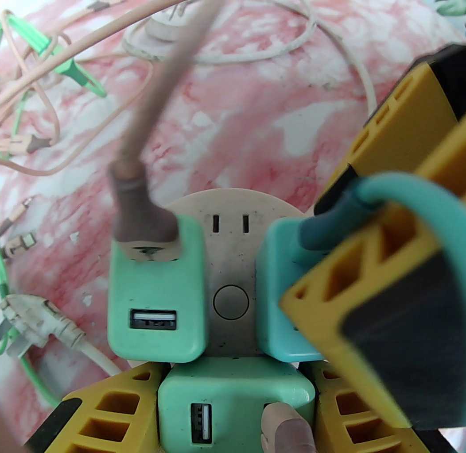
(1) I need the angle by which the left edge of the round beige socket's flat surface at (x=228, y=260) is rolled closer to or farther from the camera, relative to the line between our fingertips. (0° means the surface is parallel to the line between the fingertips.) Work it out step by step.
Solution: Normal (right, down, forward): x=0.00, y=-0.34, z=-0.94
Line between the fingertips: x=1.00, y=0.00, z=0.05
Result: Farther by 3°.
